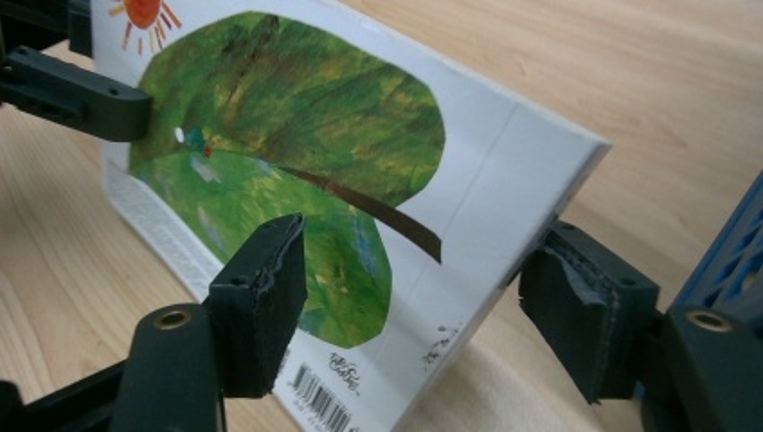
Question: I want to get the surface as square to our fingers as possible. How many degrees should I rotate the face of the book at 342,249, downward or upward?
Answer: Turn it down by 1 degree

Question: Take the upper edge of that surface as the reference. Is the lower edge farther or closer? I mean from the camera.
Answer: Farther

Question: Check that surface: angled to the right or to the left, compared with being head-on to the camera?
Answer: Left

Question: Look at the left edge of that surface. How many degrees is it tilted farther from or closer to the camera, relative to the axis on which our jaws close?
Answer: Farther by 34 degrees

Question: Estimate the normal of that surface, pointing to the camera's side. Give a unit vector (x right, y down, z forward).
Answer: x=-0.55, y=0.23, z=-0.80

